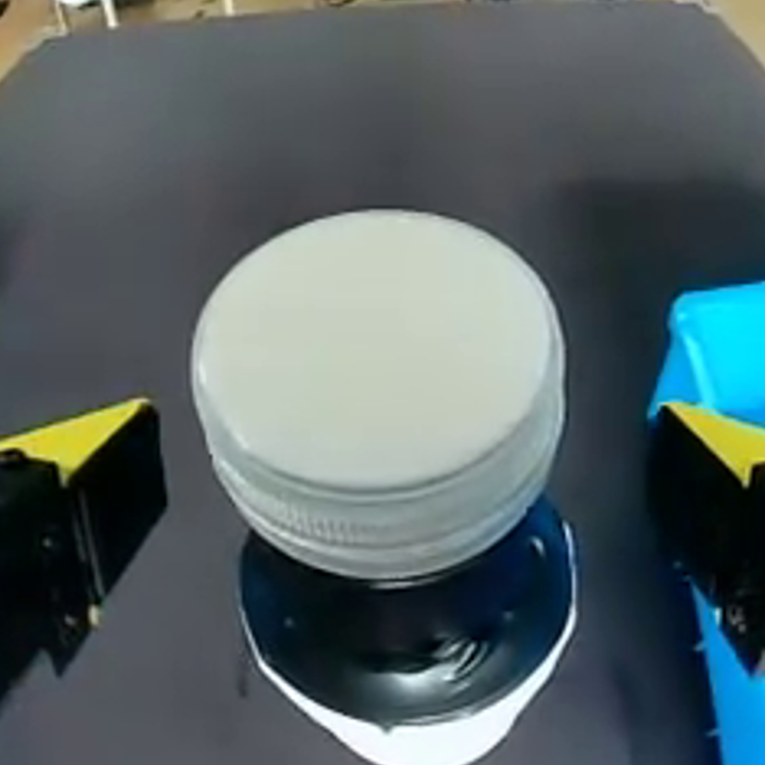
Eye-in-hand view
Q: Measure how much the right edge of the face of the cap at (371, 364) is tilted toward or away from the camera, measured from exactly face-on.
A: Toward by 4 degrees.
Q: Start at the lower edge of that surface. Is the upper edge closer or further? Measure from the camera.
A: Further.
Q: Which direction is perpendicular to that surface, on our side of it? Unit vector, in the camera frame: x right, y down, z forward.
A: [-0.06, -0.45, -0.89]
